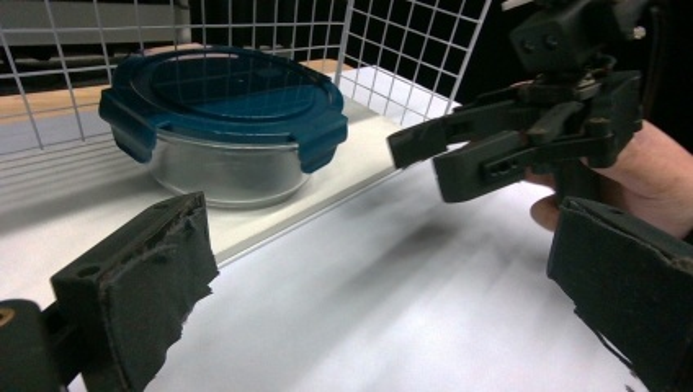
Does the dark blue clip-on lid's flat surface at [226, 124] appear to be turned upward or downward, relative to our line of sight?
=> up
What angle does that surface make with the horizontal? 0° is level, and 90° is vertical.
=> 2 degrees
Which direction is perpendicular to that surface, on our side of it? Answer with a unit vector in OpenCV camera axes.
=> x=0.19, y=-0.79, z=-0.58
